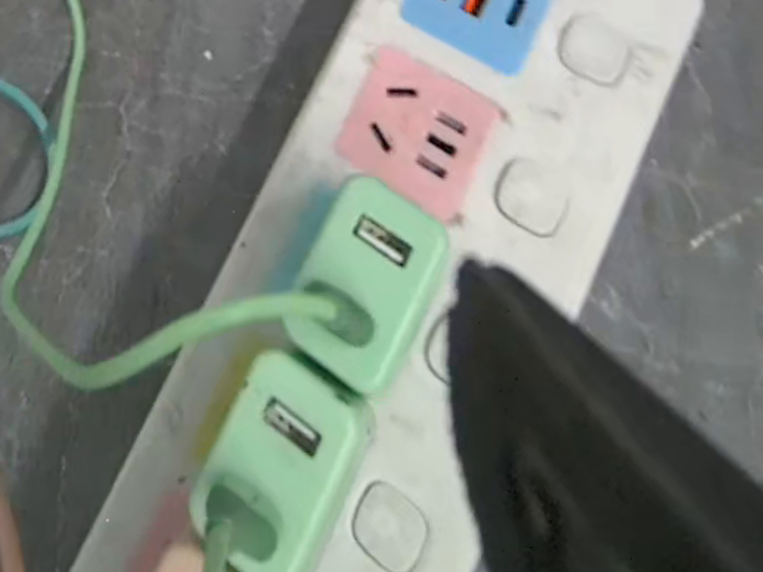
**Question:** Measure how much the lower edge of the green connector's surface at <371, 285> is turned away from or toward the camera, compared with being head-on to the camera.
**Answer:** toward by 7 degrees

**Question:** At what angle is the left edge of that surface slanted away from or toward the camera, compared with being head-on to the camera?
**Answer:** away by 1 degree

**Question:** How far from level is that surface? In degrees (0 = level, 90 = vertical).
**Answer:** 3 degrees

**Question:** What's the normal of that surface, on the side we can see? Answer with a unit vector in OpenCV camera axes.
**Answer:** [-0.01, -0.12, -0.99]

